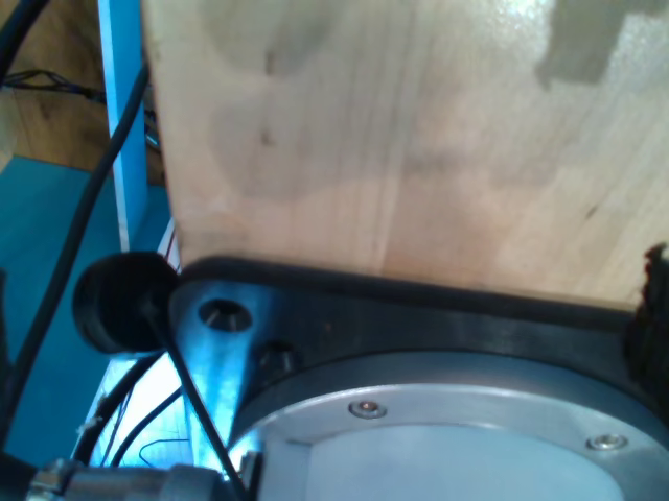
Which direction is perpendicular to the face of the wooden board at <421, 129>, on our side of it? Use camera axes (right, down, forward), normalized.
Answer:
[-0.09, 0.72, -0.68]
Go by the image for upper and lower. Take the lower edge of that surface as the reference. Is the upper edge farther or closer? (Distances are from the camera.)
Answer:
closer
